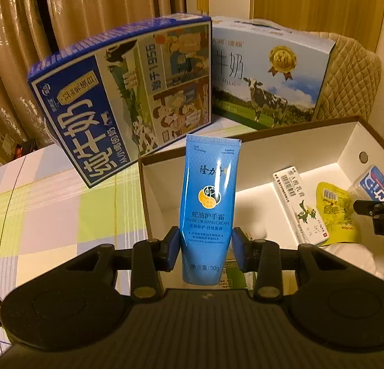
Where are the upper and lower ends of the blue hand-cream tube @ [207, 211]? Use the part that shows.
[213, 136] and [201, 285]

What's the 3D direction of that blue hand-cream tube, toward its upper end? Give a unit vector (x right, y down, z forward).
x=0.09, y=-0.98, z=0.20

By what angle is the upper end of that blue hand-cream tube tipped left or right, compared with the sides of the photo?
5 degrees right.

